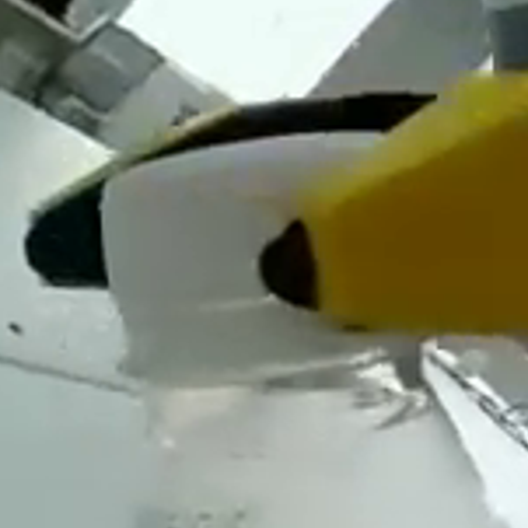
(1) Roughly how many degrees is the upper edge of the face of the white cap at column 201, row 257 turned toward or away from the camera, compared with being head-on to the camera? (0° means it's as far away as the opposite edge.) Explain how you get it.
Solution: Normal (right, down, forward): x=-0.42, y=-0.05, z=-0.91
Result: Away by 3 deg
